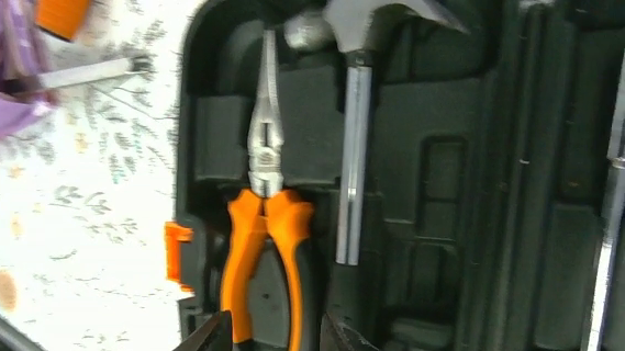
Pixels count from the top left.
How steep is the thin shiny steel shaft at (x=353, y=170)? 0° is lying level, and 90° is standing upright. 2°.
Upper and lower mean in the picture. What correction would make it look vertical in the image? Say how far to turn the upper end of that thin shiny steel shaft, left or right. Turn it 4° left.
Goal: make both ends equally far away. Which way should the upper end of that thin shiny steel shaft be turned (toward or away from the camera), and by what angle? Turn it 3° toward the camera.
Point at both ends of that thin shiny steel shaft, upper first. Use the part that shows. (x=360, y=67) and (x=347, y=264)
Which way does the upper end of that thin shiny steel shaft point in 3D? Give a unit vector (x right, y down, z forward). x=0.04, y=-1.00, z=0.03
